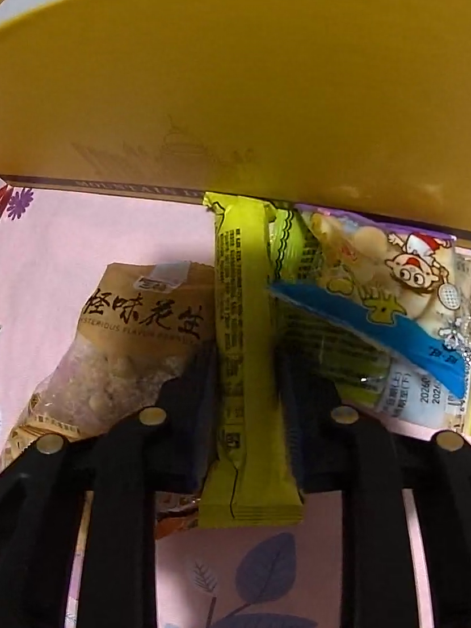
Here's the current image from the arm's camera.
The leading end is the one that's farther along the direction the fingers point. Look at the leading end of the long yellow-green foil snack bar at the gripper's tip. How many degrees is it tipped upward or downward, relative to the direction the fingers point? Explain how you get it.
Ends: upper (253, 193); lower (247, 529)
Axis, lower to upper (right, down, forward): x=0.03, y=-0.93, z=0.36
Fingers: x=0.04, y=-0.40, z=0.92
Result: Upward by 45°
